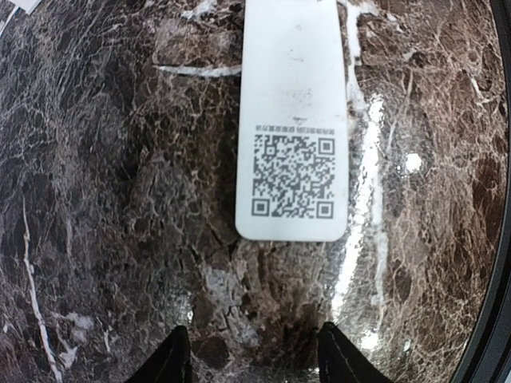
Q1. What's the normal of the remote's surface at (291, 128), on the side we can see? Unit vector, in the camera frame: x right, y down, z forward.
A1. (-0.04, -0.05, -1.00)

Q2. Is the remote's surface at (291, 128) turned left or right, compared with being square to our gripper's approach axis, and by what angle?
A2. 3° left

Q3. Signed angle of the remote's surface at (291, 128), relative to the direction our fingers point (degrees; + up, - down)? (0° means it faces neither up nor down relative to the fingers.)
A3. 26

